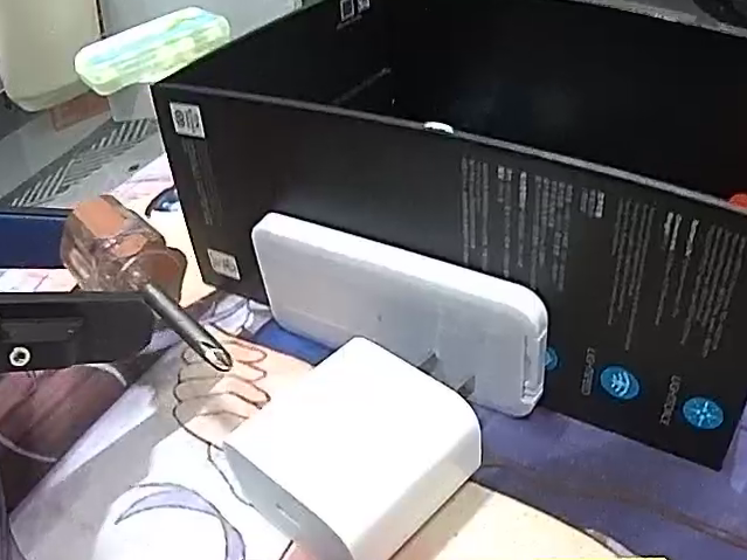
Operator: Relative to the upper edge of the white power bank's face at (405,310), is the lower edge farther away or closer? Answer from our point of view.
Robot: farther away
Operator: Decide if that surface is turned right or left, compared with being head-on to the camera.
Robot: left
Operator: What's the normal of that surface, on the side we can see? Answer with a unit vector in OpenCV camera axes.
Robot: x=-0.55, y=0.54, z=-0.64
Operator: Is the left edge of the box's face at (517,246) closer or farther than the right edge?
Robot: farther
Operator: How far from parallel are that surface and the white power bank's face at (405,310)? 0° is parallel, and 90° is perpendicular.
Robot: 1 degree
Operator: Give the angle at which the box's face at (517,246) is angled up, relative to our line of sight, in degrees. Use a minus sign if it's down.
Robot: -34
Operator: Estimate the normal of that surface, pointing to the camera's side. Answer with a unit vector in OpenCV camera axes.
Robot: x=-0.54, y=0.55, z=-0.63
